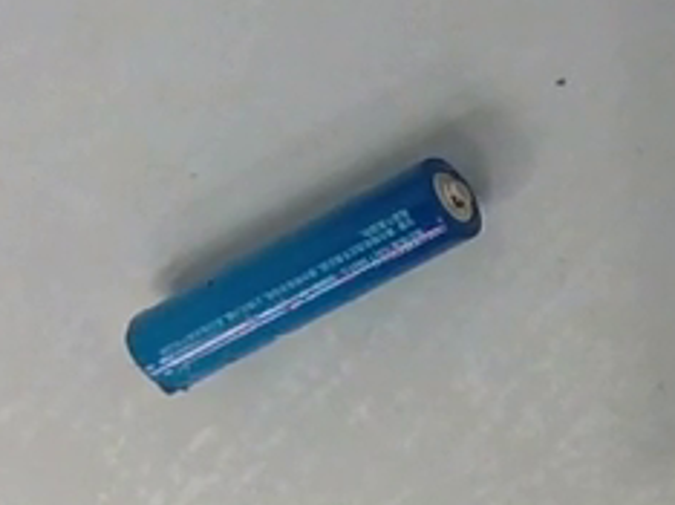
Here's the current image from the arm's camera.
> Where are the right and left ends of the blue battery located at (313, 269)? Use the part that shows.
(472, 187) and (135, 362)
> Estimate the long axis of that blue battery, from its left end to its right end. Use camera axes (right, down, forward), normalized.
[0.77, -0.45, -0.45]
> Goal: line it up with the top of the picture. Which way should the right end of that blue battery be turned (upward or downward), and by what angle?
Turn it 28° down.
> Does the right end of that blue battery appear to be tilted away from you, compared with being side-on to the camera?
No.
